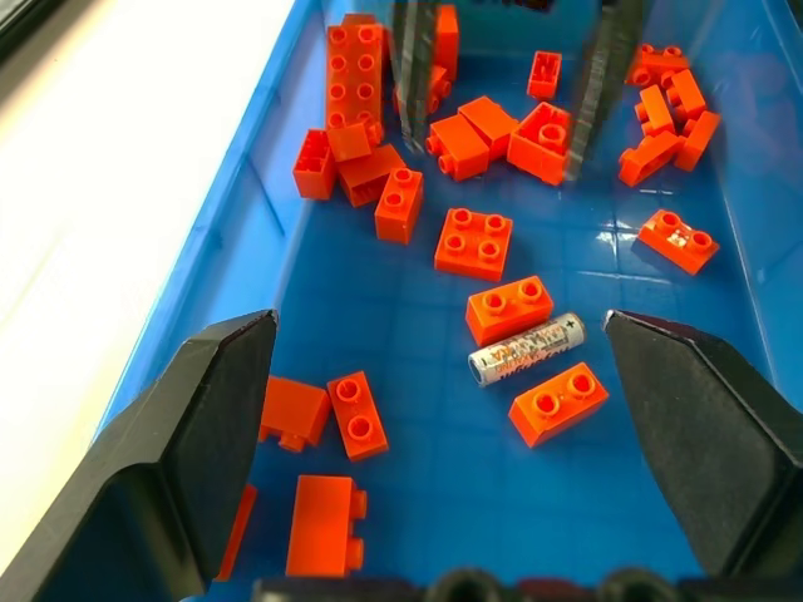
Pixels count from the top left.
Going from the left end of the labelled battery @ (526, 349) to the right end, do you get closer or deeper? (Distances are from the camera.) deeper
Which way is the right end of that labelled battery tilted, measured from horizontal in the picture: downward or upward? upward
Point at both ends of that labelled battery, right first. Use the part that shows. (583, 325) and (471, 372)
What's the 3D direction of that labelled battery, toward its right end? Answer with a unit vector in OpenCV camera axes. x=0.92, y=-0.35, z=0.18
